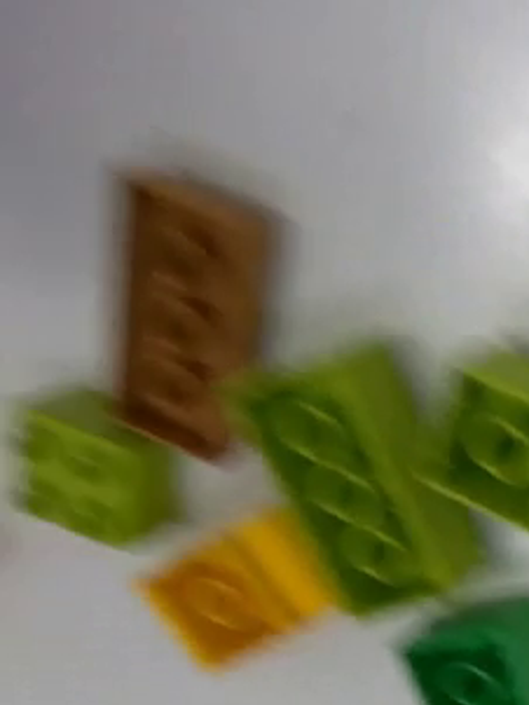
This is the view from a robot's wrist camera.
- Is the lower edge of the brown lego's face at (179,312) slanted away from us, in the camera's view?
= Yes.
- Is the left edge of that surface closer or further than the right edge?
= Further.
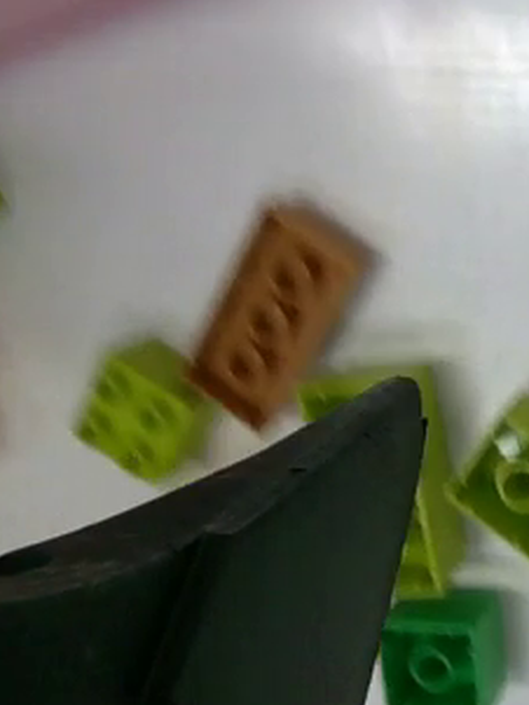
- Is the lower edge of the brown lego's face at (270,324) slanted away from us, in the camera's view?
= Yes.
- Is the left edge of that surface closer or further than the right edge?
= Further.
